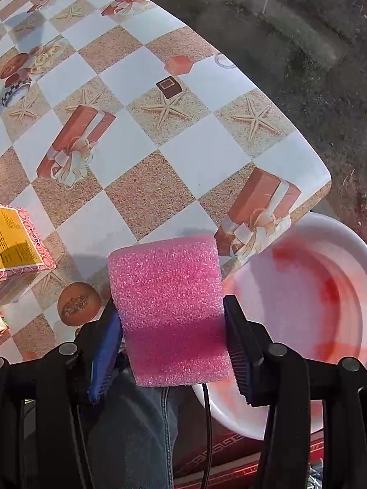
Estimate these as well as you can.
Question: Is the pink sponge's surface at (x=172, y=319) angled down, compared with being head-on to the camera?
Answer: Yep.

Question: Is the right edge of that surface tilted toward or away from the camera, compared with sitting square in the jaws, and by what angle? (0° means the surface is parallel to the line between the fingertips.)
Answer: 6 degrees toward the camera.

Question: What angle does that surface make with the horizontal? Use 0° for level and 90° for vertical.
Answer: 6 degrees.

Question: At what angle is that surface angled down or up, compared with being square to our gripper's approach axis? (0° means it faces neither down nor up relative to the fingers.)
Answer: 9 degrees up.

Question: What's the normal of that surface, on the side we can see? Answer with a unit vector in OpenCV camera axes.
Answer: x=-0.06, y=0.13, z=-0.99

